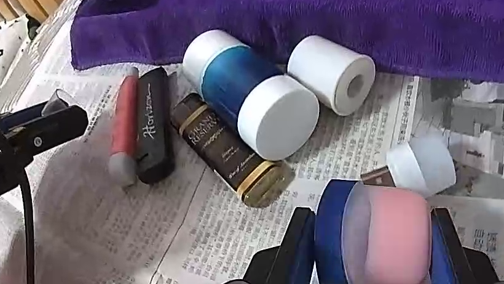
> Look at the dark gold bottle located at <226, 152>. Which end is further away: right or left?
the left end
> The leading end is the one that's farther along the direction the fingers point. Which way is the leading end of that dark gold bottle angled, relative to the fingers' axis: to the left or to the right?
to the left
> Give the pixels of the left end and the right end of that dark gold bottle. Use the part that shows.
<178, 103> and <275, 199>
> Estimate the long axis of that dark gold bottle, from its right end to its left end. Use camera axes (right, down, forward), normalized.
(-0.59, -0.51, 0.62)
